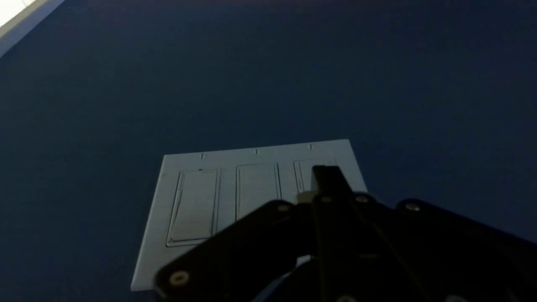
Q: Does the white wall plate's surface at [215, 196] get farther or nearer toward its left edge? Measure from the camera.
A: farther
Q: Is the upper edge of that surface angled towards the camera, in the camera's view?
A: no
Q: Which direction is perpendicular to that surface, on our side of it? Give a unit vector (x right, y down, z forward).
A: (-0.07, -0.71, -0.70)
